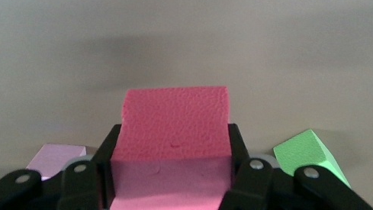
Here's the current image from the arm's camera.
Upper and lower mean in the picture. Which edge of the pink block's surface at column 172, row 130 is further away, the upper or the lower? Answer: upper
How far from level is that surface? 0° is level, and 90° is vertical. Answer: 90 degrees
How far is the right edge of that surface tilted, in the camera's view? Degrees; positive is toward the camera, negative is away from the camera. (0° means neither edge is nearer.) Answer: 4
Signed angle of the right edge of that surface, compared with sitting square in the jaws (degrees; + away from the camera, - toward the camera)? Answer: 0
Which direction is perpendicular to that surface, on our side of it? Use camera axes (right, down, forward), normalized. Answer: (-0.02, -0.84, -0.54)
